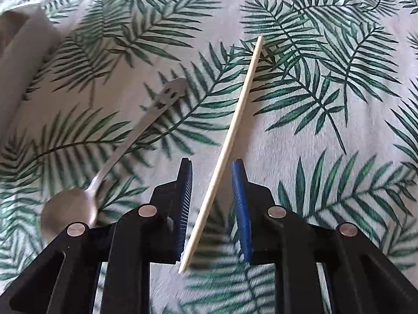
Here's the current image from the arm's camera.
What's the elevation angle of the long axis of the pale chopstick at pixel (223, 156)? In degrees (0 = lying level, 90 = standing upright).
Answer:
1 degree.
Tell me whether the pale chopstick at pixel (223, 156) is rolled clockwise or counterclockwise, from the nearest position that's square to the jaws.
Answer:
CW.
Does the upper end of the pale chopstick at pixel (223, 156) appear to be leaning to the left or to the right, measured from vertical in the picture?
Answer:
Right.
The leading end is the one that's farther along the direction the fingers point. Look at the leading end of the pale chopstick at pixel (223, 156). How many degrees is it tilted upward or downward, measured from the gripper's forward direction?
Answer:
48 degrees up.
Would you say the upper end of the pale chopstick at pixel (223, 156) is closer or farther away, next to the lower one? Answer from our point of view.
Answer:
Farther away.
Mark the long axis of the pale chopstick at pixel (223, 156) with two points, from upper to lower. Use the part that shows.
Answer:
(262, 36) and (180, 273)
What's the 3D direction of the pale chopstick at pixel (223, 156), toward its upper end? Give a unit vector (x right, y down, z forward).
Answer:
(0.33, -0.91, 0.24)
